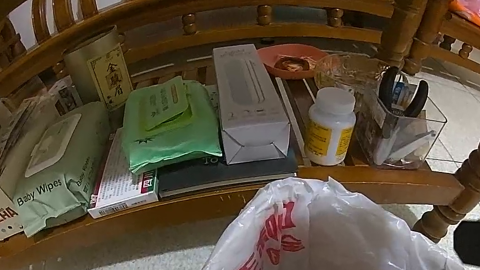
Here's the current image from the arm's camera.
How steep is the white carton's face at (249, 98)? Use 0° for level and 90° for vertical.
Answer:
0 degrees.
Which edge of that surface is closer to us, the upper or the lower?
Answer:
The lower edge.
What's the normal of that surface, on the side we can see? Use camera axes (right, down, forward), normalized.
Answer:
[-0.06, -0.78, -0.62]
